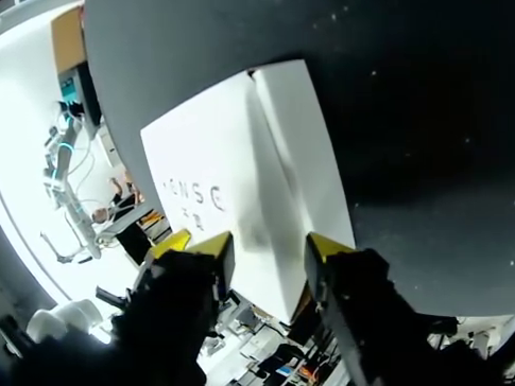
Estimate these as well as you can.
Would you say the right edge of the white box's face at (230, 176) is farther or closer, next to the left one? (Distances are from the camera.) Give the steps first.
Normal (right, down, forward): (-0.71, 0.34, -0.62)
Result: closer

